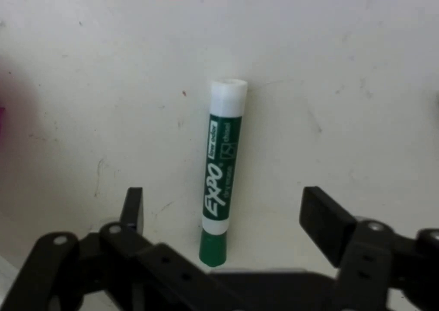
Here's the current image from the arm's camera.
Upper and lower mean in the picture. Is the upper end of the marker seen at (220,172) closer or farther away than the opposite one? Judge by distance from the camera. closer
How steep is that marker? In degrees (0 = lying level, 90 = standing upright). 0°
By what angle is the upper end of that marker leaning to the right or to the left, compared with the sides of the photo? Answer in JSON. {"direction": "right", "degrees": 6}
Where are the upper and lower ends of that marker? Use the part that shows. (229,78) and (211,266)
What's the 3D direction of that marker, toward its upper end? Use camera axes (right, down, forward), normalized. [0.08, -0.91, -0.41]
